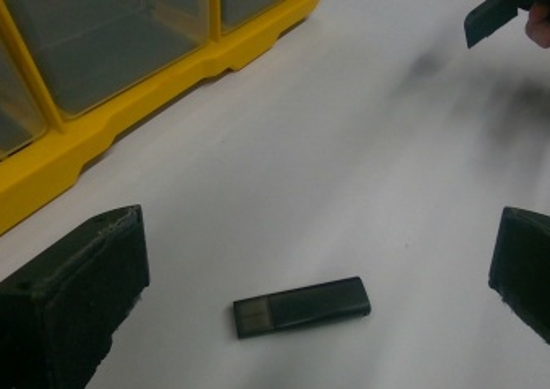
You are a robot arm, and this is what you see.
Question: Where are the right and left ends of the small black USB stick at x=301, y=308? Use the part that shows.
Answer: x=367, y=293 and x=235, y=322

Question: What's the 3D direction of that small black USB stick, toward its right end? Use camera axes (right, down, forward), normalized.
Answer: [0.97, -0.14, 0.19]

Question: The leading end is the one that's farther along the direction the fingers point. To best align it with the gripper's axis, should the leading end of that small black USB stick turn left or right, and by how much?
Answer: Turn it left by 75 degrees

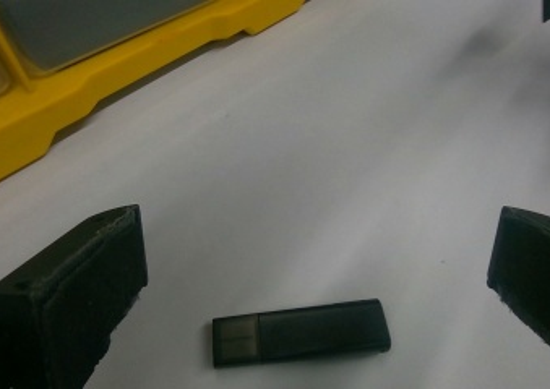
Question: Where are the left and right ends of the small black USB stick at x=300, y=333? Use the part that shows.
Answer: x=212, y=344 and x=386, y=322

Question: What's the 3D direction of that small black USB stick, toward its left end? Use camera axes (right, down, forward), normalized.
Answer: [-0.99, 0.07, -0.11]

